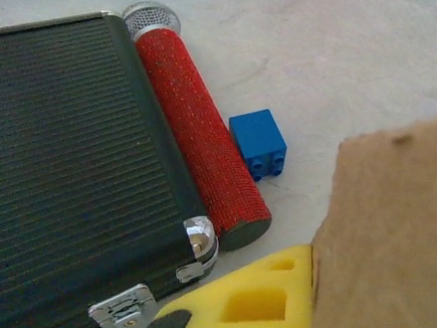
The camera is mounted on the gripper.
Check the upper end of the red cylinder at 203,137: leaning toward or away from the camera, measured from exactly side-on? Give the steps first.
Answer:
Ends: upper 151,30; lower 253,240
Axis, lower to upper (right, down, forward): x=-0.39, y=-0.78, z=0.49
Result: Away
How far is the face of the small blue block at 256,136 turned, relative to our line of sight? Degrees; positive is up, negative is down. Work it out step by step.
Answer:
Normal (right, down, forward): x=-0.02, y=-0.55, z=-0.84
Result: 37
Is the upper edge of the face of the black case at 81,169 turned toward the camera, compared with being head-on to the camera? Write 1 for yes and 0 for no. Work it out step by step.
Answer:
Normal (right, down, forward): x=-0.03, y=-0.54, z=-0.84
Result: 0
